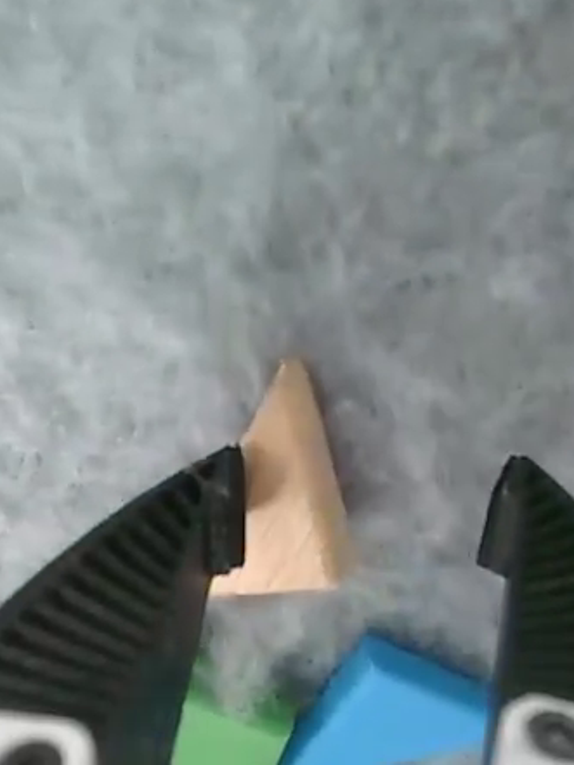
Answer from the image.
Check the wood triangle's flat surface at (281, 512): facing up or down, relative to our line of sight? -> down
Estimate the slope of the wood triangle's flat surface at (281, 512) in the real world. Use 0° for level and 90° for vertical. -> 35 deg
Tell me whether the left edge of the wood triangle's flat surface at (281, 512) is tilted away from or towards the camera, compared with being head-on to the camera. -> away
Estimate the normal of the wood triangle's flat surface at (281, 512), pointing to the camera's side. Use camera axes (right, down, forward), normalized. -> (-0.55, 0.14, -0.82)
